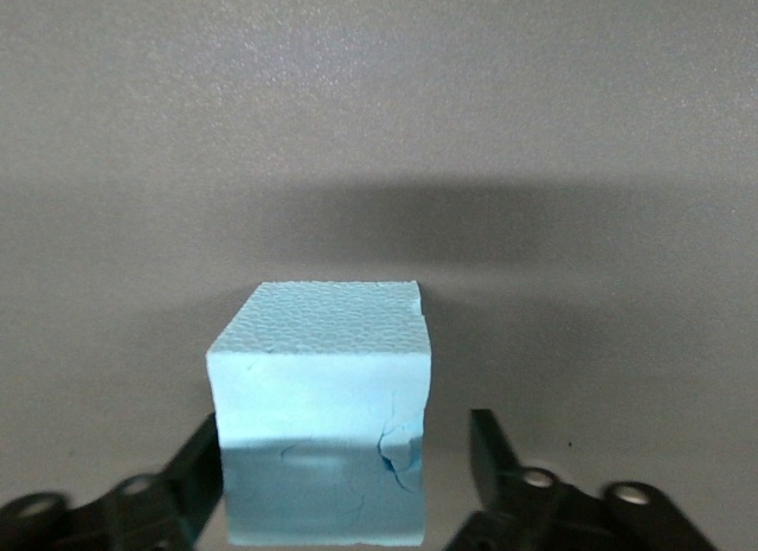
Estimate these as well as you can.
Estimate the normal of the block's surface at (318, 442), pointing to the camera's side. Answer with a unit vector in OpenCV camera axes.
(-0.02, 0.27, -0.96)
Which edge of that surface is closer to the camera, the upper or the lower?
the upper edge
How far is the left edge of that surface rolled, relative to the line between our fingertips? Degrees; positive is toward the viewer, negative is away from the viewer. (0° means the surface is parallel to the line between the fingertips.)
-1
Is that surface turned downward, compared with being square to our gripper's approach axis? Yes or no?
yes
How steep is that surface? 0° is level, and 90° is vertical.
1 deg
